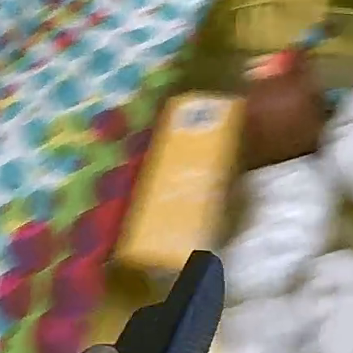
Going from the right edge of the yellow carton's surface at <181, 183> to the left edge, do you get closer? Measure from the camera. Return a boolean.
False
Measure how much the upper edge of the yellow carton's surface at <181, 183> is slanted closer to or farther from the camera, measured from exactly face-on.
Farther by 33 degrees.
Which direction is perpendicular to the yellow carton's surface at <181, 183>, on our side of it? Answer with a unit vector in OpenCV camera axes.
[-0.16, -0.55, -0.82]
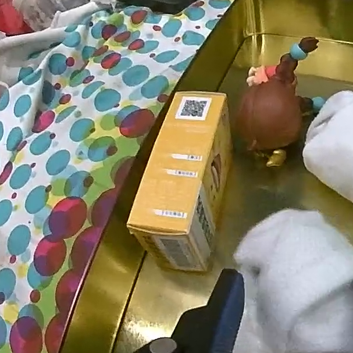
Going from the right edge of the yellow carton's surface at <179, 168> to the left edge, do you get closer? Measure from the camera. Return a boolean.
False
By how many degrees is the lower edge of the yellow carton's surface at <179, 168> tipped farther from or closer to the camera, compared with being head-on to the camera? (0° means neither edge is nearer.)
Closer by 35 degrees.
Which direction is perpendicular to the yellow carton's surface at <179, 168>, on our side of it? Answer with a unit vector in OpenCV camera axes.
[-0.21, -0.55, -0.81]
